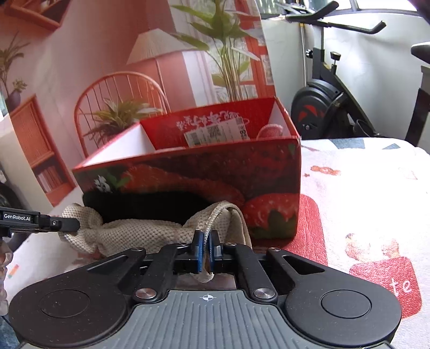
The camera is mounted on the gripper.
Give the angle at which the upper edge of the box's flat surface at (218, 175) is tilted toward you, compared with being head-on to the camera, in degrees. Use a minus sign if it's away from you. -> 32
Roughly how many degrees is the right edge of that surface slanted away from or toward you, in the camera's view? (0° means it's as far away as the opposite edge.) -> 13° toward
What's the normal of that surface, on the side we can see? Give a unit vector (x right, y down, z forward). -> [-0.20, 0.52, -0.83]
